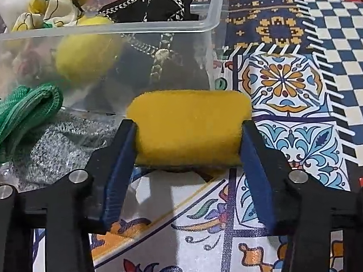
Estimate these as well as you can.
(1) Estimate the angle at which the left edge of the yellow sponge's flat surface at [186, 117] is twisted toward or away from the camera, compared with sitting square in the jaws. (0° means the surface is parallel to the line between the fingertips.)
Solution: 4 degrees away from the camera
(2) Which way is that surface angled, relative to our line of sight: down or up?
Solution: up
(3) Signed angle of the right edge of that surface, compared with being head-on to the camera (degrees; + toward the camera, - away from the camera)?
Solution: 4
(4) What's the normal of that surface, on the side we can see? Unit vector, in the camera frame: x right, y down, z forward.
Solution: (-0.09, -0.30, -0.95)
